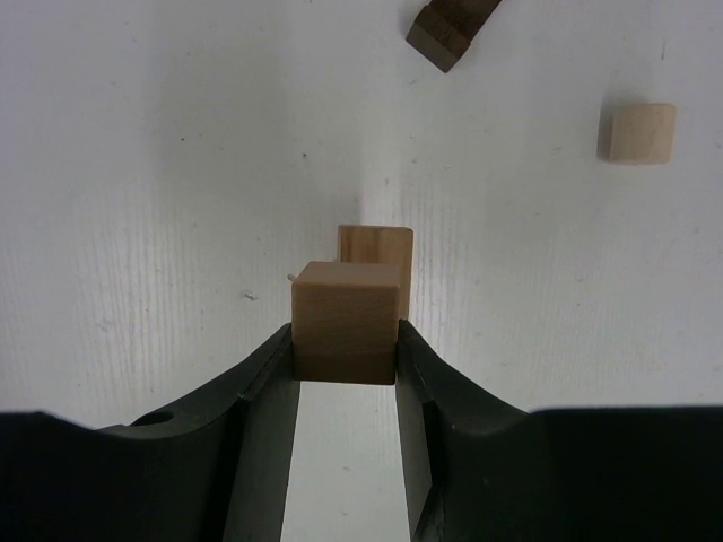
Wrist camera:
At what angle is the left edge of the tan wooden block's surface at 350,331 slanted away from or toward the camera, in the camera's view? 1° away from the camera.
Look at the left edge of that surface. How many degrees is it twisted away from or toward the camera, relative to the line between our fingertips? 1° toward the camera.
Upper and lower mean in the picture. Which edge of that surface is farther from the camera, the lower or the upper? The lower edge.
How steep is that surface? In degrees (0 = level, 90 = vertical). 3°.
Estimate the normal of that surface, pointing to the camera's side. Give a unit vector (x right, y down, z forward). (0.01, 0.16, -0.99)
